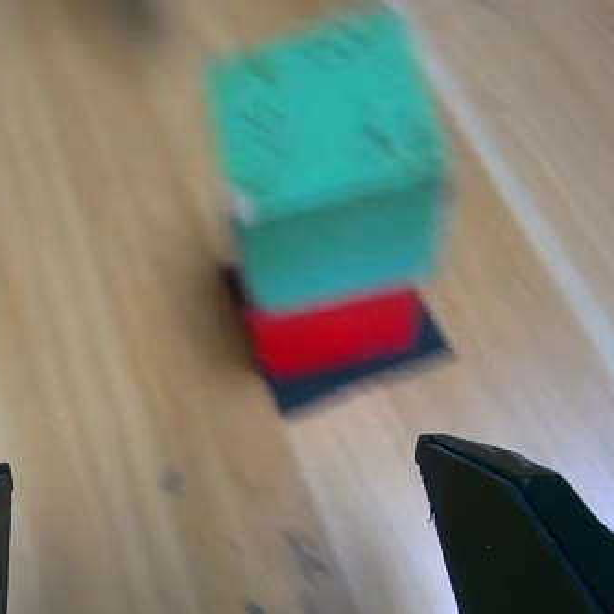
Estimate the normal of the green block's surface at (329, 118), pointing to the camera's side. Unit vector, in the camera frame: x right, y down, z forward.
x=-0.04, y=-0.39, z=-0.92
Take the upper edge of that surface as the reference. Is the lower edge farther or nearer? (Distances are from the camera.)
Nearer.
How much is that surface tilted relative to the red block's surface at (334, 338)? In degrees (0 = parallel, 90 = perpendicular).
85°.
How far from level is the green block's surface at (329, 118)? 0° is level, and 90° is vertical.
4°.
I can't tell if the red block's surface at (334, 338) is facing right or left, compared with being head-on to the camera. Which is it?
Right.
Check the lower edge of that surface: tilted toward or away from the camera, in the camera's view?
Away from the camera.
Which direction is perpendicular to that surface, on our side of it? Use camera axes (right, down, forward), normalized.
x=0.21, y=0.85, z=-0.48
